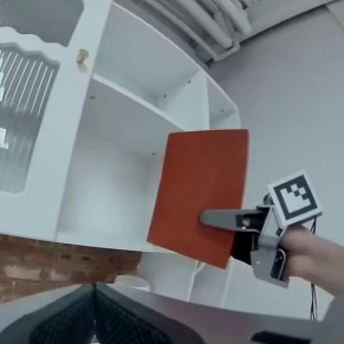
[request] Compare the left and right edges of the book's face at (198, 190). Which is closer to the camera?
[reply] the right edge
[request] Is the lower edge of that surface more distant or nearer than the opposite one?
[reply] nearer
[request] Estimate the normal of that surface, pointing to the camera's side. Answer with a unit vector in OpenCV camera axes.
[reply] x=-0.46, y=-0.27, z=-0.85
